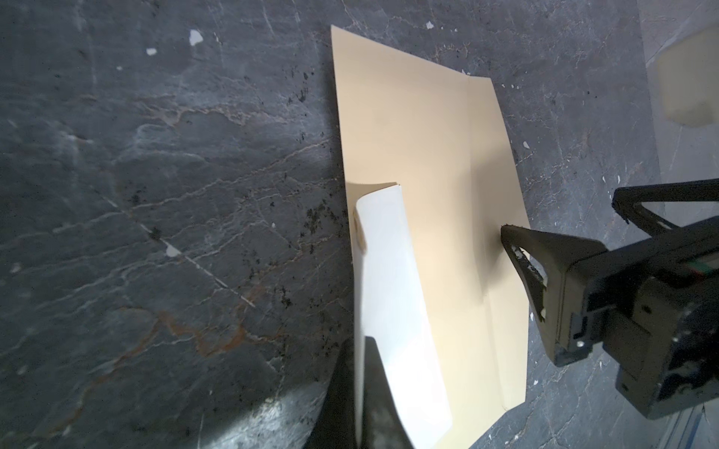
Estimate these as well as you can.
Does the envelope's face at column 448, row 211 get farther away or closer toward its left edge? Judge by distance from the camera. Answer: closer
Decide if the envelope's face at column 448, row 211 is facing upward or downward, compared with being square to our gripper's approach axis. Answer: upward
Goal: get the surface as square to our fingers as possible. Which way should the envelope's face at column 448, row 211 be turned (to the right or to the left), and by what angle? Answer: turn it 33 degrees to the left
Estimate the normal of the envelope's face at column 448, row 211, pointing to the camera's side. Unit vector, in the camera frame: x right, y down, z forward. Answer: (0.49, -0.04, -0.87)
